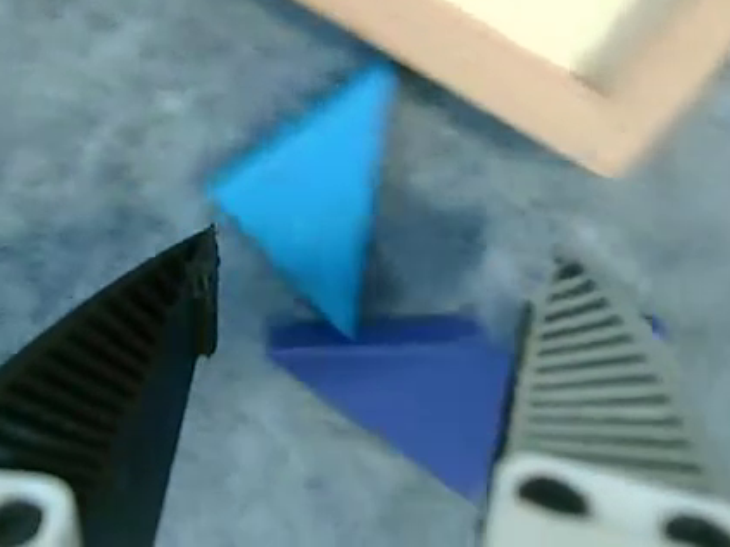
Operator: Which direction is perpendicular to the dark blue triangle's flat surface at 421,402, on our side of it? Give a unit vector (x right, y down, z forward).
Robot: (0.07, 0.57, -0.82)
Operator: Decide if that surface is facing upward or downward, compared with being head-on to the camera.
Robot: downward
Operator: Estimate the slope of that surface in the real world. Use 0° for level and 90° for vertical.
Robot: 2 degrees
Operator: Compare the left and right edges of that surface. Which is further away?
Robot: the right edge
